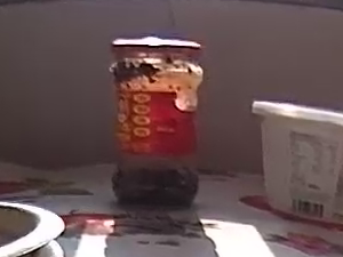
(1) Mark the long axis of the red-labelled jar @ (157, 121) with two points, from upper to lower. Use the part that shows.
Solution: (160, 37) and (153, 206)
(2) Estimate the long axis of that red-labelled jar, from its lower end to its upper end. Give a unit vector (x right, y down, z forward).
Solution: [0.06, -0.99, -0.11]
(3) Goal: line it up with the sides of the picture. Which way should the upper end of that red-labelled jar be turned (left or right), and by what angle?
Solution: Turn it left by 2 degrees
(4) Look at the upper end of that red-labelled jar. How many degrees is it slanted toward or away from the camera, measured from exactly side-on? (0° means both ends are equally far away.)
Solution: Toward the camera by 6 degrees
